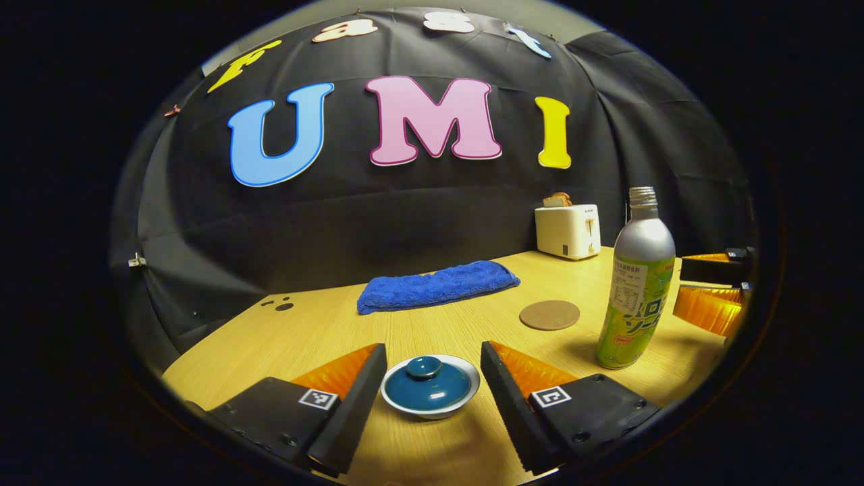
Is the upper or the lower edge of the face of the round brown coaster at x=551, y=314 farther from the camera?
upper
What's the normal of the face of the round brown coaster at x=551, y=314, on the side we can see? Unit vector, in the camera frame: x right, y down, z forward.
x=-0.17, y=-0.98, z=-0.10
